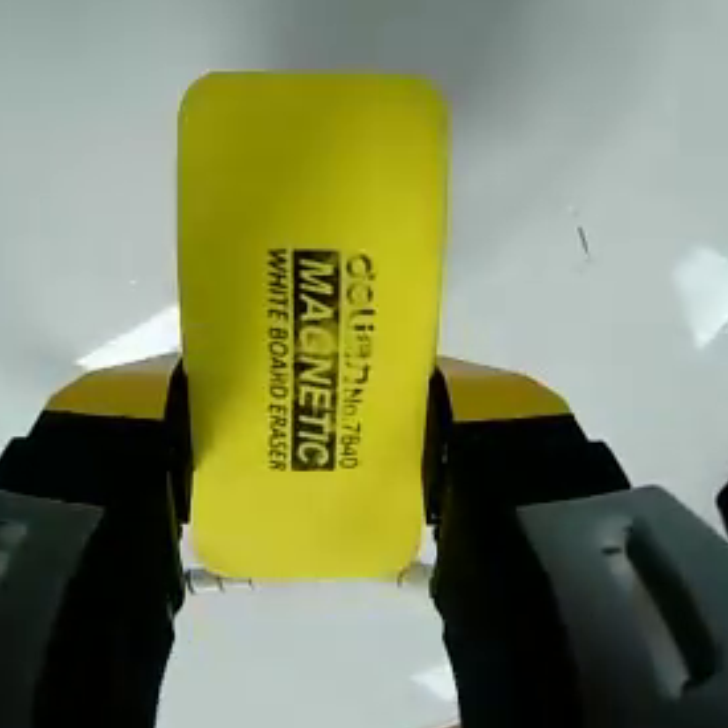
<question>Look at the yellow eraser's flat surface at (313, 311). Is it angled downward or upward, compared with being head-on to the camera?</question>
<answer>Down</answer>
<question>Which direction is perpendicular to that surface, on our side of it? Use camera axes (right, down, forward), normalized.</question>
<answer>[0.10, 0.35, -0.93]</answer>
